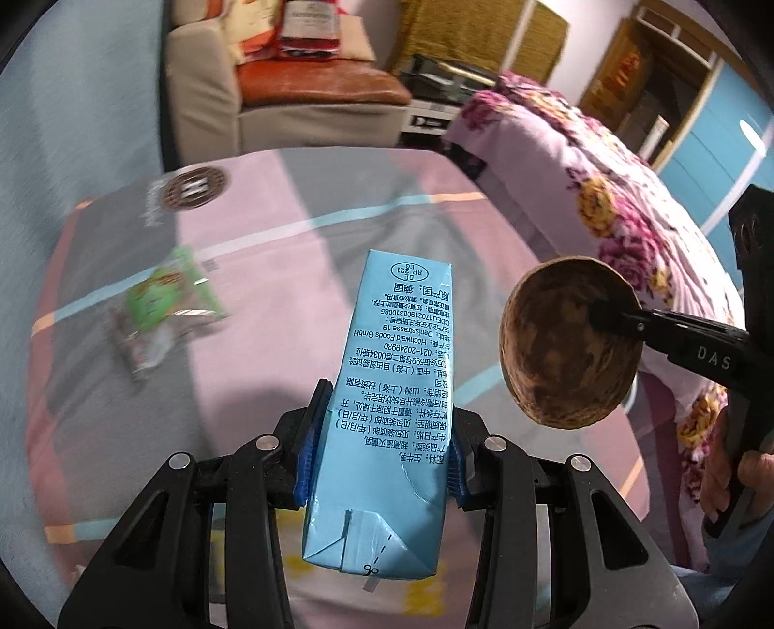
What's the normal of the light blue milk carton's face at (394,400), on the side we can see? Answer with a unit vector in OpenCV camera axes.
(0.07, -0.55, -0.83)
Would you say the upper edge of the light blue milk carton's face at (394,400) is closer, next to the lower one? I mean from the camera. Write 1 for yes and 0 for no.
0
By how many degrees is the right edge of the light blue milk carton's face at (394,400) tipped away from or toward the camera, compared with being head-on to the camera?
Away from the camera by 6 degrees.
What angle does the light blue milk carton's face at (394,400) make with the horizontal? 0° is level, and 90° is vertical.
10 degrees.
